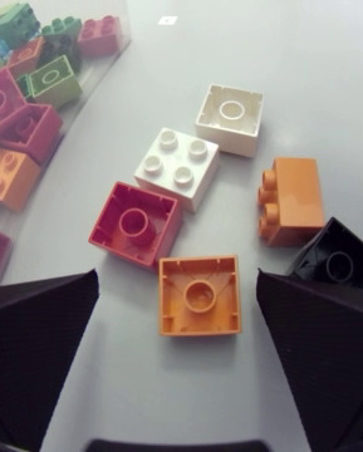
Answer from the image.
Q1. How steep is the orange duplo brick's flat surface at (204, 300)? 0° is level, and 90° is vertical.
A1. 3 deg.

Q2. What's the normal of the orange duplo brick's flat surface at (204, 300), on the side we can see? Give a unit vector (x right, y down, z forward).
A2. (-0.12, -0.37, -0.92)

